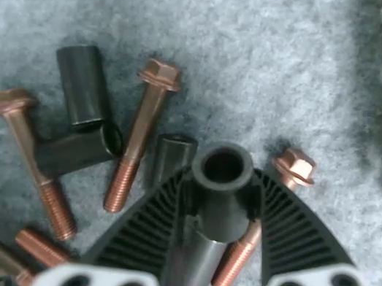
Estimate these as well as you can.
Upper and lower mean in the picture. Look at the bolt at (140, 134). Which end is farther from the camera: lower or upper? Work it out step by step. Ends: upper (166, 63); lower (110, 211)
Axis, lower to upper (right, down, forward): [0.35, -0.87, -0.35]
Result: Lower.
